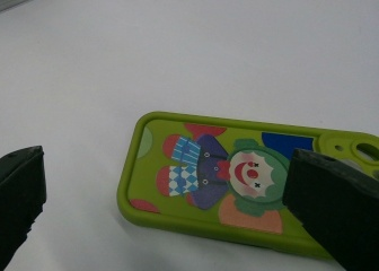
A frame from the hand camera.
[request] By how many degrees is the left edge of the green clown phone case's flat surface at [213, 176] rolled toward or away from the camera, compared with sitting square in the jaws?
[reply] Away by 6°.
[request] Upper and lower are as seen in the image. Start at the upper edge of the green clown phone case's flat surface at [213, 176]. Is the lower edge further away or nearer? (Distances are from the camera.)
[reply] Nearer.
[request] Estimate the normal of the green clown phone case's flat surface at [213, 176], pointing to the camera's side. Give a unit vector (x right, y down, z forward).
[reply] (0.07, -0.59, -0.81)
